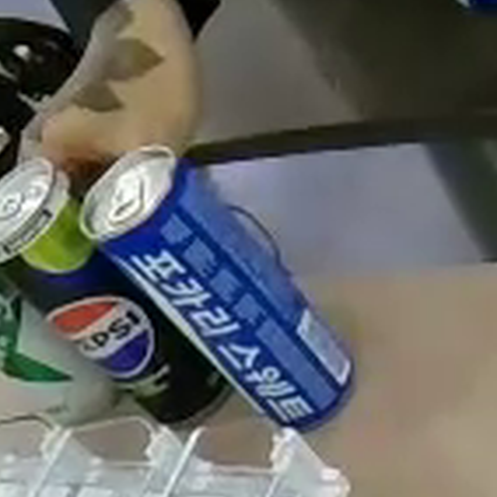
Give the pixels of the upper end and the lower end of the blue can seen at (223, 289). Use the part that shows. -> (110, 169) and (330, 415)
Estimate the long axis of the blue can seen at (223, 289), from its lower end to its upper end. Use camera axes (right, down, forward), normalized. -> [-0.59, -0.67, -0.45]
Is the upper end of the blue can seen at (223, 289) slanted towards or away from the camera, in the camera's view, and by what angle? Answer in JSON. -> {"direction": "towards", "degrees": 28}
